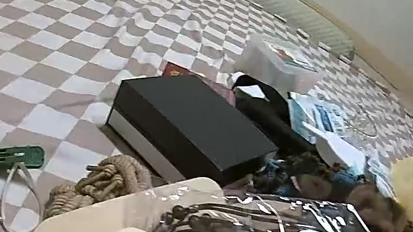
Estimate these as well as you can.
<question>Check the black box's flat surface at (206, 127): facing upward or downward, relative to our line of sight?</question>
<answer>up</answer>
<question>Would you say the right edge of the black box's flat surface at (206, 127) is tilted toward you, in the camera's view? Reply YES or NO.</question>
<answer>NO</answer>
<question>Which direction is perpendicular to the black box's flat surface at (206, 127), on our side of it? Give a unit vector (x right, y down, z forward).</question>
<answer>(0.45, -0.76, -0.47)</answer>
